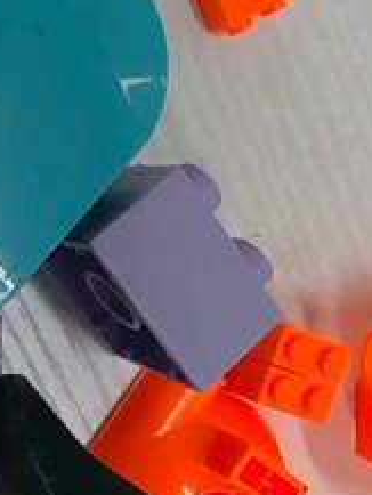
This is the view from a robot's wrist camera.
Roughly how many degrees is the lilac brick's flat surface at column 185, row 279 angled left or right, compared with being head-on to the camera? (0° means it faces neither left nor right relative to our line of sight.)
Right by 31 degrees
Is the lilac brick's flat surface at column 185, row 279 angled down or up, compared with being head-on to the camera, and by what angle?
Down by 7 degrees
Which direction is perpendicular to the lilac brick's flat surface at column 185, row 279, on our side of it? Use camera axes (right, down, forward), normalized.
(0.51, 0.07, -0.86)
